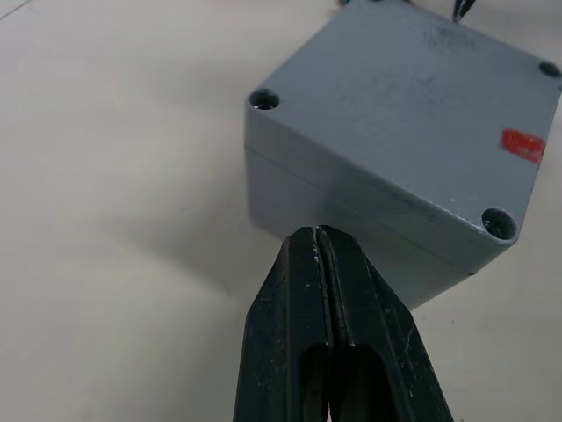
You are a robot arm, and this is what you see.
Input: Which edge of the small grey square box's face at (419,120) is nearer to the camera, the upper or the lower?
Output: lower
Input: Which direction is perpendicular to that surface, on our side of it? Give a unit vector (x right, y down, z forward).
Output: [0.13, -0.52, -0.85]
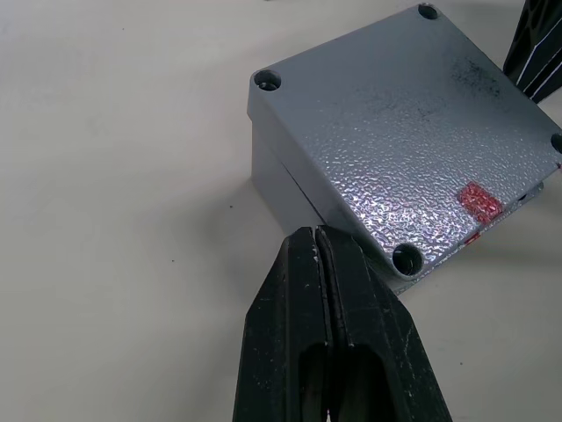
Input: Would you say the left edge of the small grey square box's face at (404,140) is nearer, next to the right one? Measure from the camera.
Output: yes
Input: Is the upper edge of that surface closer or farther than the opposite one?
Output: farther
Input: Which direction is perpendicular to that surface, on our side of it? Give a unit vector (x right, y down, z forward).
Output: [0.12, -0.38, -0.92]
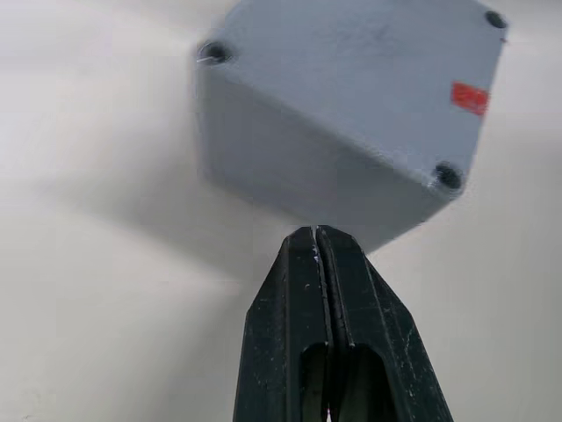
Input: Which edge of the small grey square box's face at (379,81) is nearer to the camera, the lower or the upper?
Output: lower
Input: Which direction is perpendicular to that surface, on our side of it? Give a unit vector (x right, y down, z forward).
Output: [0.23, -0.41, -0.88]
